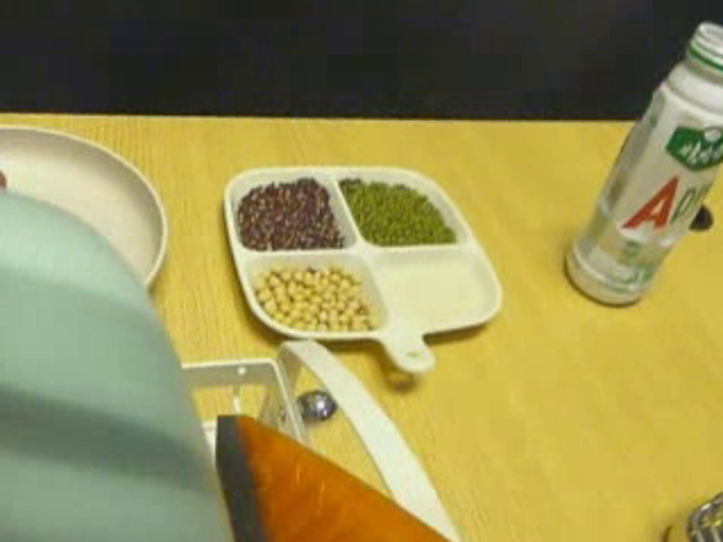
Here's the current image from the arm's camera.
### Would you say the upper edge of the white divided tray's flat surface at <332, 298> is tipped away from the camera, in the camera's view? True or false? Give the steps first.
Normal (right, down, forward): [0.24, -0.68, -0.69]
Result: true

